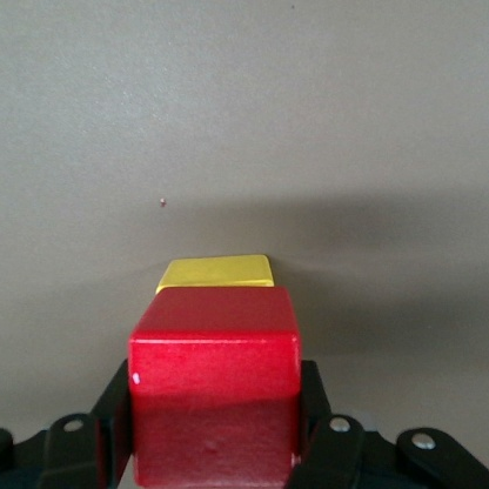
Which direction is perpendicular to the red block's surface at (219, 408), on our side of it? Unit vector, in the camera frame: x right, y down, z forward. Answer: (0.01, 0.10, -1.00)
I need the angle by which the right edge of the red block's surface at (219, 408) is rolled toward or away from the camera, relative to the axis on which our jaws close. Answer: 1 degree away from the camera
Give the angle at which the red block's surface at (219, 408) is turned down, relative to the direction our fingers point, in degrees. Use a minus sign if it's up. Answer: -3
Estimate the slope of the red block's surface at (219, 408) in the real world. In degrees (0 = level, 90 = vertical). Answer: 7 degrees
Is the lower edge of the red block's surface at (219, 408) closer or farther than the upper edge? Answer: farther
